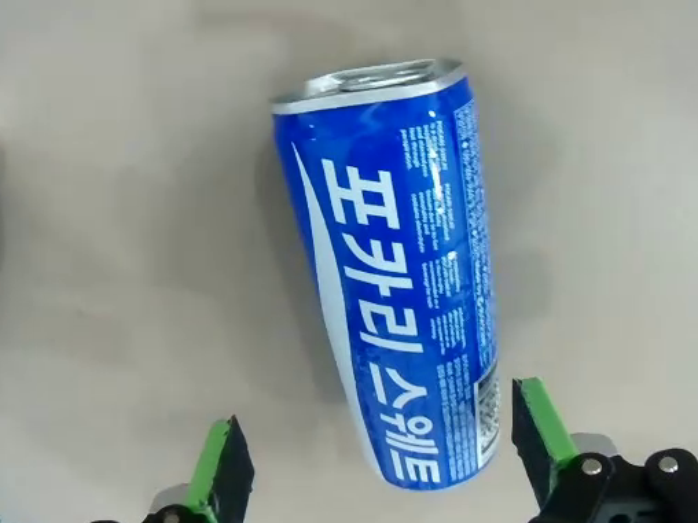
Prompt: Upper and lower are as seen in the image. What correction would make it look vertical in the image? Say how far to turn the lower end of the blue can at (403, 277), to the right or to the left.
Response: Turn it 12° to the left.

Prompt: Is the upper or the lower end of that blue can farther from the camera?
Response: The lower end.

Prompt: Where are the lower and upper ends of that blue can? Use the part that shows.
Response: (444, 487) and (358, 67)

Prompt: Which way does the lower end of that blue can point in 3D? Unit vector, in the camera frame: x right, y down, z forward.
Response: (0.23, 0.88, 0.43)

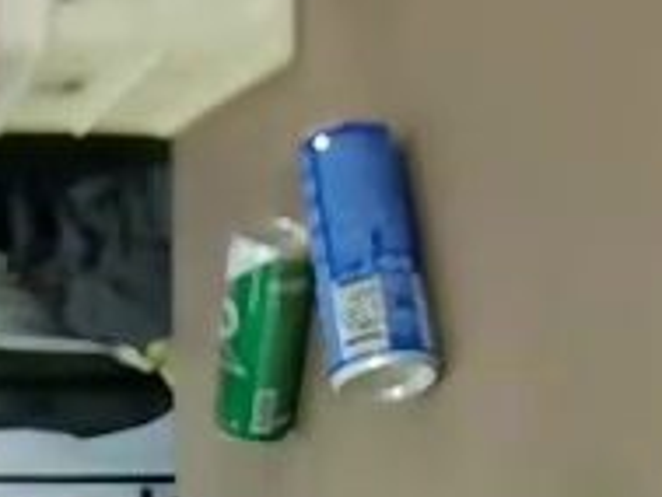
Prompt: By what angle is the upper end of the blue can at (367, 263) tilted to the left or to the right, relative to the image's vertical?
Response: 10° to the left.

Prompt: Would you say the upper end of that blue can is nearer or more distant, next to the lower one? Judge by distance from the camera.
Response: More distant.

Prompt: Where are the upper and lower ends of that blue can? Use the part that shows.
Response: (341, 124) and (391, 401)

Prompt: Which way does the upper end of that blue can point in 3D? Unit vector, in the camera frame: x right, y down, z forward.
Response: (-0.15, -0.89, 0.42)

